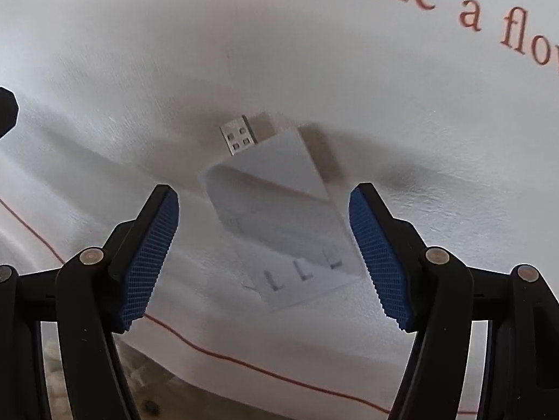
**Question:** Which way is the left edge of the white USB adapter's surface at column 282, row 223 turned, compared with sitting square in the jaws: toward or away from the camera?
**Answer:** away

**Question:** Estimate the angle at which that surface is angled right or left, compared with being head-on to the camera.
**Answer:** 8° left

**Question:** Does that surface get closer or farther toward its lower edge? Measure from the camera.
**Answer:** farther

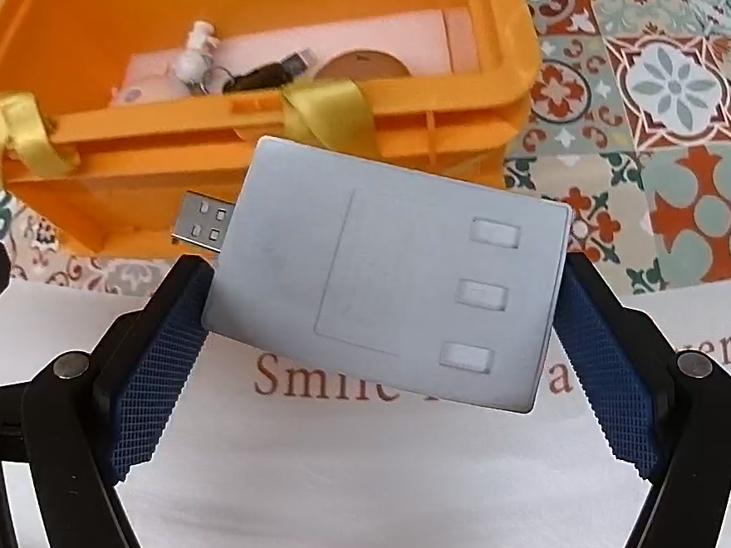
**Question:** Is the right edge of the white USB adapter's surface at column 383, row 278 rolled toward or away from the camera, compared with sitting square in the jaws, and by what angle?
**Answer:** 4° toward

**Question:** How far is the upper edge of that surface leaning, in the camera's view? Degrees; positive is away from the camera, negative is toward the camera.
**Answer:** 2

